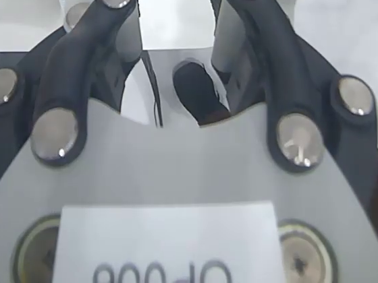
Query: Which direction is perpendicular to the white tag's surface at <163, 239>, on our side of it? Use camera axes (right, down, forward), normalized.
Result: x=0.02, y=-0.37, z=-0.93
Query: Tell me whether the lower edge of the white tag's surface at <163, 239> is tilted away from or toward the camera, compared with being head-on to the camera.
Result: Toward.
